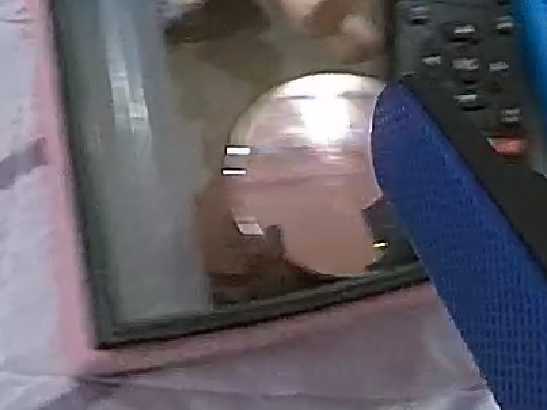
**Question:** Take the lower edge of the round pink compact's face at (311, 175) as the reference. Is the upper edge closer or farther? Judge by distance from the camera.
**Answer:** farther

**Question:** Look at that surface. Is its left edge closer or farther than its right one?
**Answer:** closer

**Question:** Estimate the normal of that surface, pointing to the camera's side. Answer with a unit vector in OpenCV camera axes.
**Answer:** x=0.24, y=-0.25, z=-0.94

